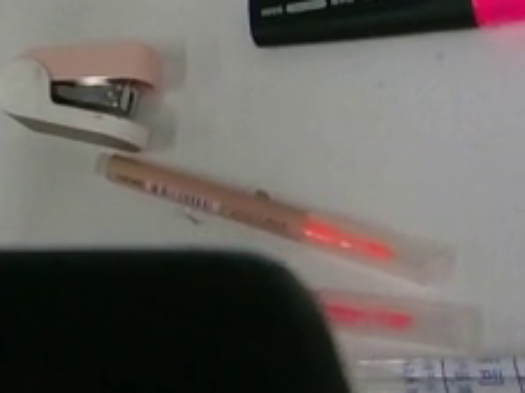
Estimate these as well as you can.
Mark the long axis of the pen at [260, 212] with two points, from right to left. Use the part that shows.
[449, 269] and [100, 164]

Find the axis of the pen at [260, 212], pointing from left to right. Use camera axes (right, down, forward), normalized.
(0.94, 0.25, -0.24)

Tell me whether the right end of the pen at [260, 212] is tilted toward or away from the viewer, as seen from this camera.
toward the viewer

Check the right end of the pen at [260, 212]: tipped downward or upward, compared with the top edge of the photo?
downward

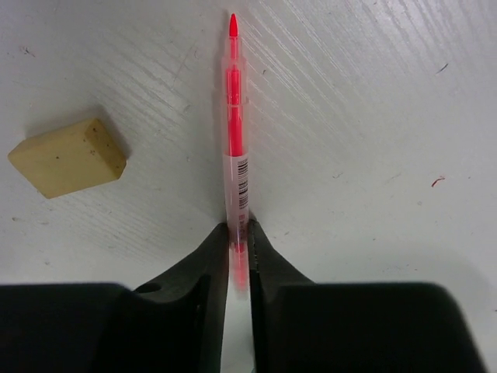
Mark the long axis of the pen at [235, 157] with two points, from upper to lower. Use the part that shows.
[232, 14] and [238, 289]

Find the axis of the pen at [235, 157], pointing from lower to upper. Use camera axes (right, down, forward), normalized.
(0.00, -0.84, -0.54)

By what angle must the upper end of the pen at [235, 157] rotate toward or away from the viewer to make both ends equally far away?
turn it 34 degrees away from the viewer

